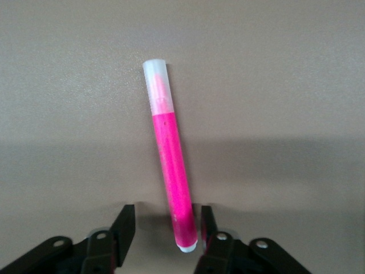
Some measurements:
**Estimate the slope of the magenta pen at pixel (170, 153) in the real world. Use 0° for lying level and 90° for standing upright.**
2 deg

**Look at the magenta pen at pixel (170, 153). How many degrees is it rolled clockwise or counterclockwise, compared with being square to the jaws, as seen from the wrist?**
counterclockwise by 10 deg

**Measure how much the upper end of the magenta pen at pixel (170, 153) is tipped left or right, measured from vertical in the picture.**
left by 11 deg

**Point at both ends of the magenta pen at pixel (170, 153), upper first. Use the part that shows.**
(152, 59) and (188, 252)

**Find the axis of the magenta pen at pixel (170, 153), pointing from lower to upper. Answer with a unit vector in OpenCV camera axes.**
x=-0.18, y=-0.98, z=-0.03

